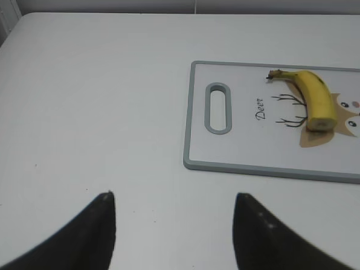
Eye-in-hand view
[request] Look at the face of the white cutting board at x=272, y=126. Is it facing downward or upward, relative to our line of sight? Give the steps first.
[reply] Normal (right, down, forward): x=0.01, y=-0.64, z=-0.77
Result: Up.
